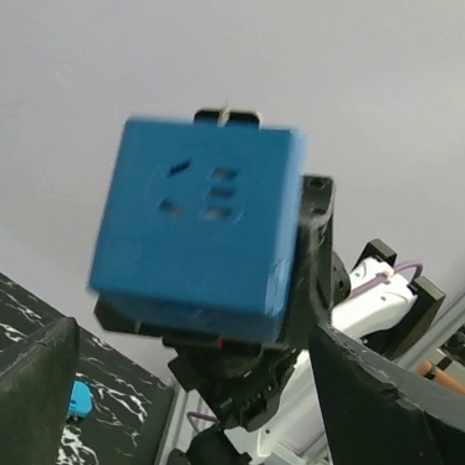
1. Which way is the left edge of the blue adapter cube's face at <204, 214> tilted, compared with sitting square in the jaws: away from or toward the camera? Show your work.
Normal (right, down, forward): (-0.07, -0.36, -0.93)
Line between the fingertips: (1.00, 0.02, 0.07)
Result: away
